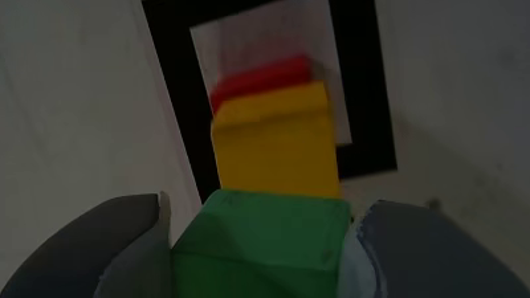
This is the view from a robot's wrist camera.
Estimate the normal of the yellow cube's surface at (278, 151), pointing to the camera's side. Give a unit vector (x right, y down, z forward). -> (-0.04, 0.24, -0.97)
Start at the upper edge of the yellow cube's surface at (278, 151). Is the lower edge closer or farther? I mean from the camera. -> farther
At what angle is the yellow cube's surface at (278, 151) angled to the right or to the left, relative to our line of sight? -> left by 1°
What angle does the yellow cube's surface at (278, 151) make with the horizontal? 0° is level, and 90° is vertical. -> 3°
